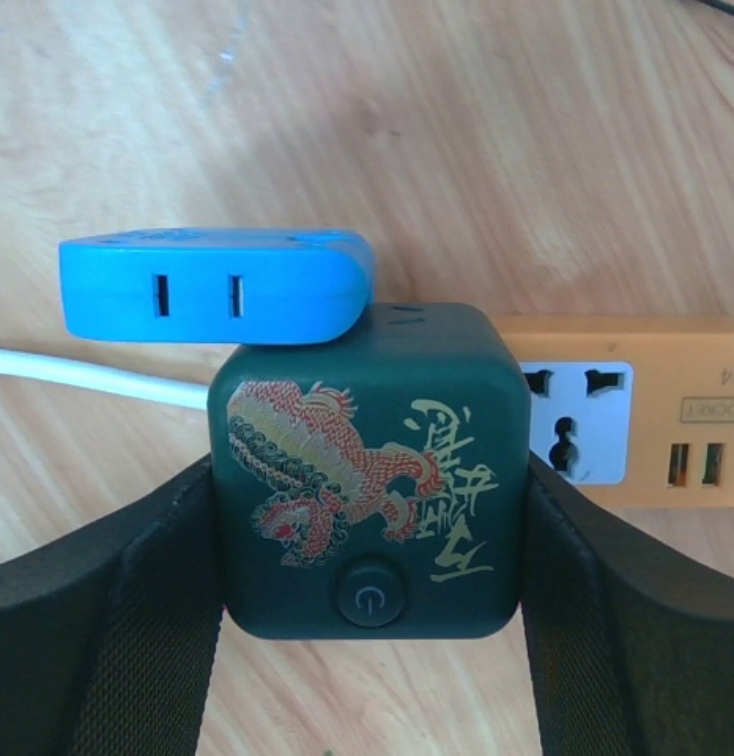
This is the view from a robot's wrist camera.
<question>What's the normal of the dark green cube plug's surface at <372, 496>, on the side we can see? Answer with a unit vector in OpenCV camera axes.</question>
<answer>[-0.07, 0.14, -0.99]</answer>
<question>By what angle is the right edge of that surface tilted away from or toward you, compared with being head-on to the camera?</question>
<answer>4 degrees toward me</answer>
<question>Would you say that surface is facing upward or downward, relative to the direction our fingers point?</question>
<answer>upward</answer>
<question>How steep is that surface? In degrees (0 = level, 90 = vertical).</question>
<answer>6 degrees</answer>
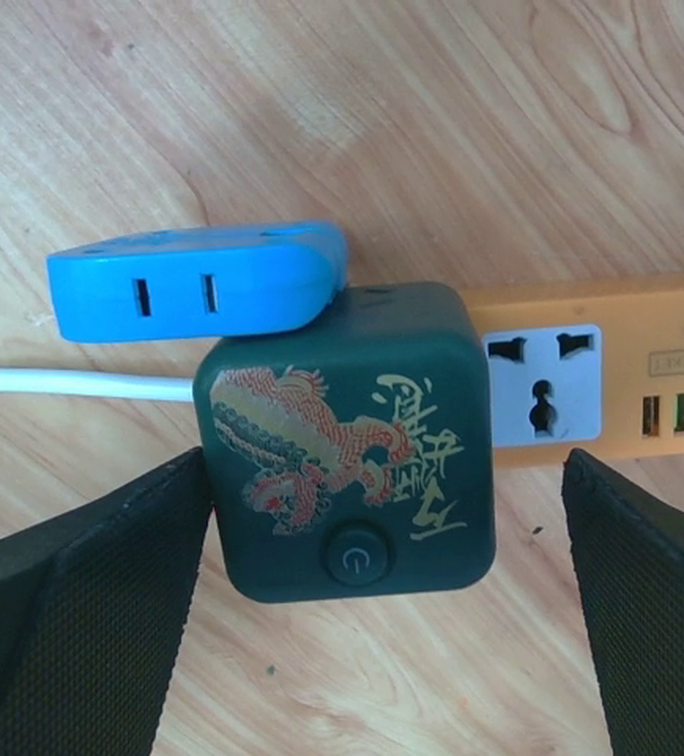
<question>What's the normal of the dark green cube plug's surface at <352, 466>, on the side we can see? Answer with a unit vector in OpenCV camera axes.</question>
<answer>[-0.07, 0.31, -0.95]</answer>
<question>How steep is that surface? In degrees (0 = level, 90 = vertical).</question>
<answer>2 degrees</answer>
